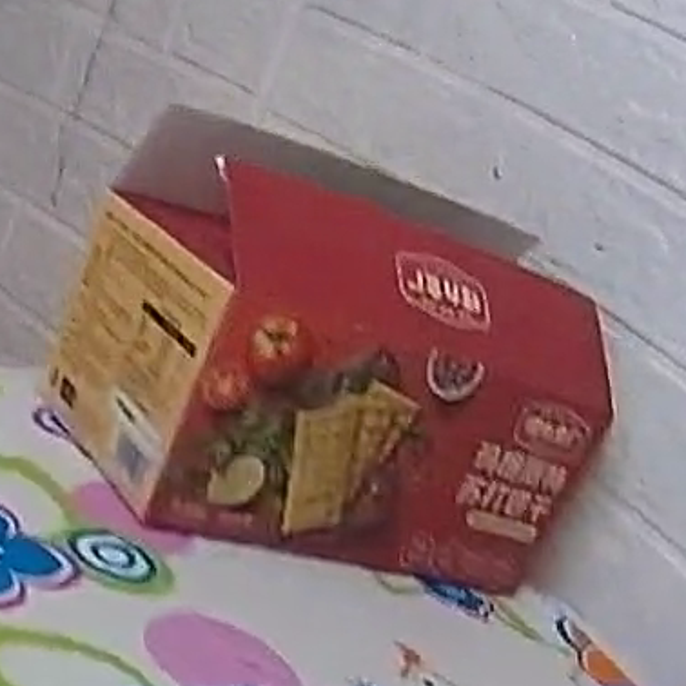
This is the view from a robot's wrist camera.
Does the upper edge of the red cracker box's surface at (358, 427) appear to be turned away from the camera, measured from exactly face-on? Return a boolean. False
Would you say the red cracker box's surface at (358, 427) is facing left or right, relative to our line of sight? Right
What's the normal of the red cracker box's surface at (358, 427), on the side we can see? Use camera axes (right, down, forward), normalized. x=0.50, y=0.40, z=-0.77
